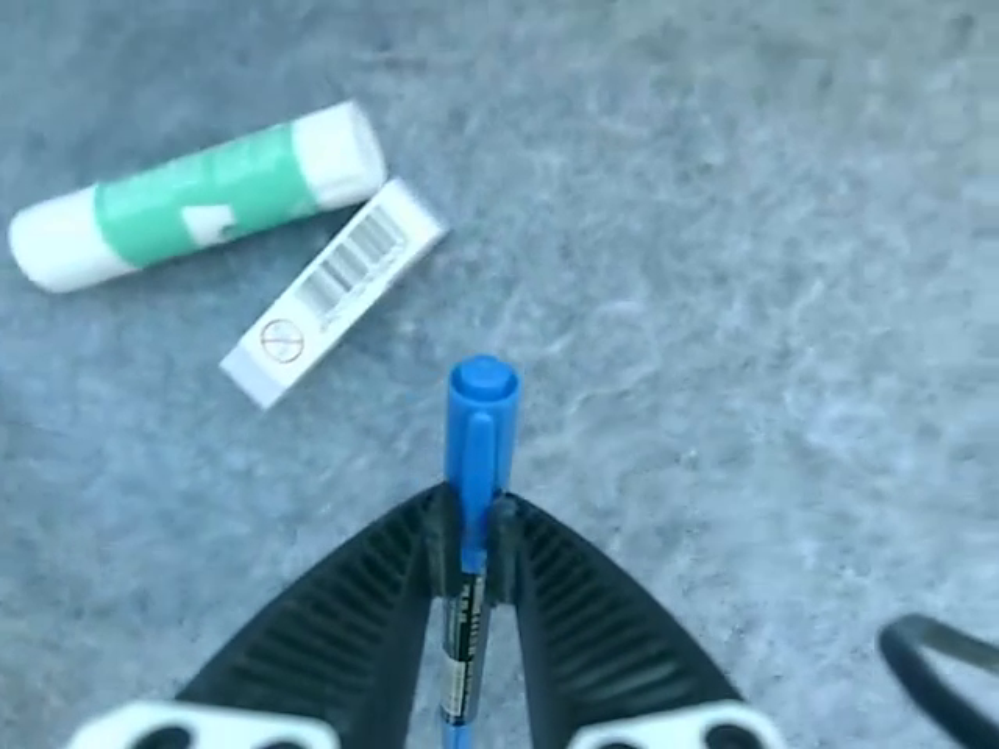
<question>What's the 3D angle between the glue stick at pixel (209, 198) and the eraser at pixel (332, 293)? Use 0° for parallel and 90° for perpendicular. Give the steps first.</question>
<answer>Ends: right (377, 140); left (18, 265)
Axis, left to right (right, down, forward): (0.95, -0.28, -0.17)
Other ends: upper (419, 199); lower (241, 391)
Other axis, lower to upper: (0.70, -0.66, -0.28)
Result: 27°</answer>
